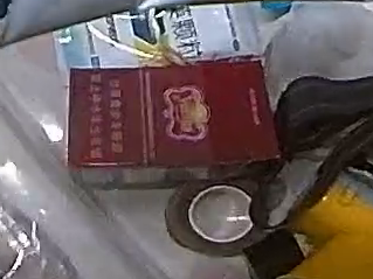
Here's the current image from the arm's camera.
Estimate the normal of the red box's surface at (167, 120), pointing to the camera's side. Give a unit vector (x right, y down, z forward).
x=0.02, y=-0.42, z=-0.91
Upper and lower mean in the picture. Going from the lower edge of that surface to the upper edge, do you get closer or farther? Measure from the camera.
farther
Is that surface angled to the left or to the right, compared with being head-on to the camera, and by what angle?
0°
